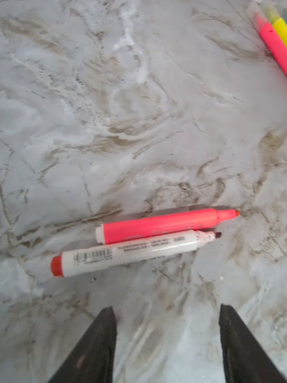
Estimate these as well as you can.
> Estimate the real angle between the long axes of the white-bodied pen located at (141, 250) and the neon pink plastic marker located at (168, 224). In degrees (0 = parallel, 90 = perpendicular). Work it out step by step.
Ends: left (50, 268); right (220, 234)
Axis, right to left (right, down, forward): (-0.98, 0.11, -0.16)
Other ends: right (239, 213); left (95, 235)
Other axis, left to right: (0.98, -0.10, 0.14)
Result: 1 degree
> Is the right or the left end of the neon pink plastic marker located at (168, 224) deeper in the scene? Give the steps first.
Ends: right (239, 213); left (95, 235)
Axis, left to right (right, down, forward): (0.98, -0.10, 0.14)
Result: the right end
